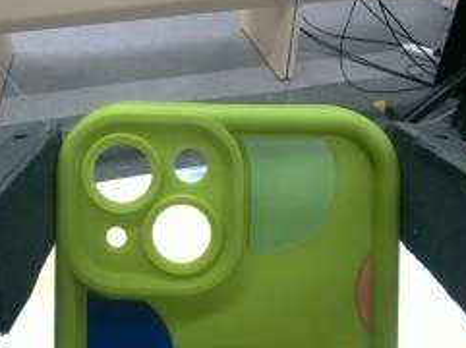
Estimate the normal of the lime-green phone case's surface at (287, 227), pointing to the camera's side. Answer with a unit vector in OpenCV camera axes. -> [0.13, 0.14, -0.98]
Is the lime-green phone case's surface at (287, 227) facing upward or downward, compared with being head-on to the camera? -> Downward
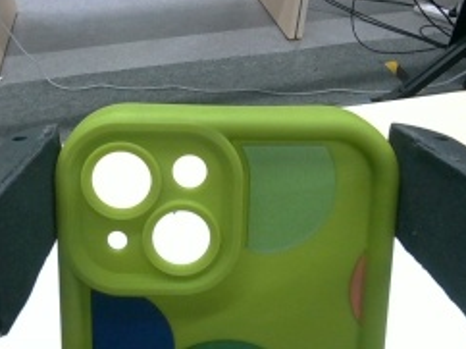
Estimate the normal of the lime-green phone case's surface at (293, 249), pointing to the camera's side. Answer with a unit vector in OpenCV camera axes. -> [0.12, 0.27, -0.96]
